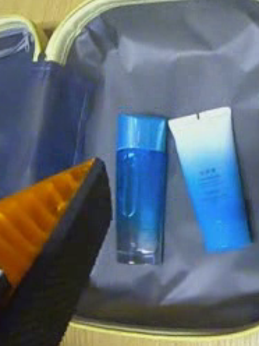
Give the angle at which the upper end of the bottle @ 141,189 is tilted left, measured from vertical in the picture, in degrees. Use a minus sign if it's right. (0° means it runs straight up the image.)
-2
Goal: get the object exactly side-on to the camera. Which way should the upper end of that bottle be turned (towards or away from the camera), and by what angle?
Turn it 5 deg away from the camera
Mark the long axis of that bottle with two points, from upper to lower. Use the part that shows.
144,114 and 139,263
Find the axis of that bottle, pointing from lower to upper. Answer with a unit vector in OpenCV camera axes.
x=0.05, y=-1.00, z=-0.04
